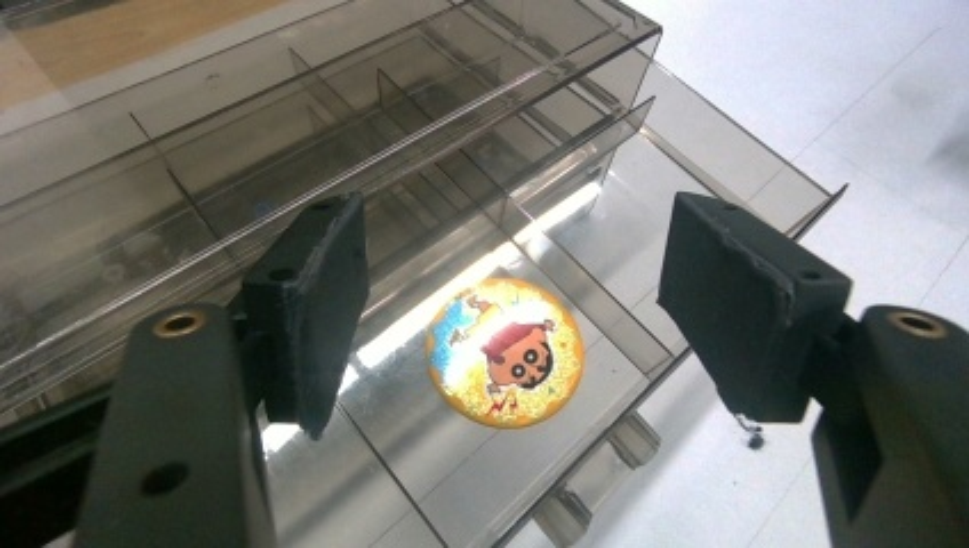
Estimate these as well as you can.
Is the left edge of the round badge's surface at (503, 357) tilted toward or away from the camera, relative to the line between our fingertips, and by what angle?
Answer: 5 deg toward.
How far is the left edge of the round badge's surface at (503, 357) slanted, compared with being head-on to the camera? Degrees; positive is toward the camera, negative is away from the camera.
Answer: 8
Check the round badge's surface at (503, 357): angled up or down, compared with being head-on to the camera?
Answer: Up.
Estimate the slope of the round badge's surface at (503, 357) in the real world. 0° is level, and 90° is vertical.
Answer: 2 deg.
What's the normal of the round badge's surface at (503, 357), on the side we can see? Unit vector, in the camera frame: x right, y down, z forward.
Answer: x=0.09, y=-0.49, z=-0.87
